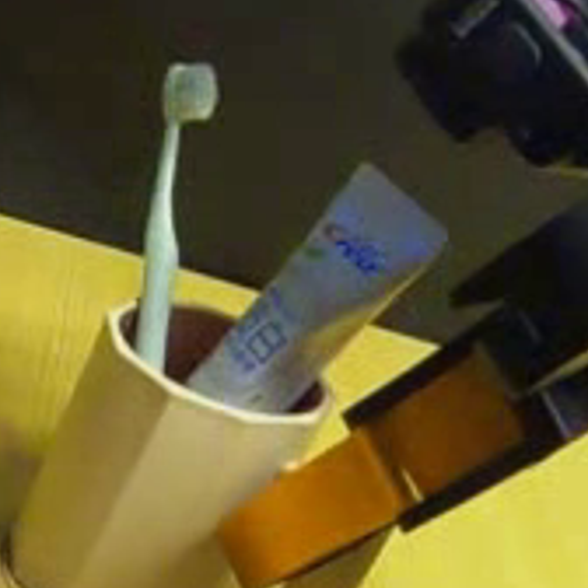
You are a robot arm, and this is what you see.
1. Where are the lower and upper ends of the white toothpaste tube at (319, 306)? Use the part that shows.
(219, 411) and (415, 198)
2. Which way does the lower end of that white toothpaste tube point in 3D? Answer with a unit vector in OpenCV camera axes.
x=-0.62, y=0.75, z=0.25
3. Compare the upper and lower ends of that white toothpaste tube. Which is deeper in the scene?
The lower end.
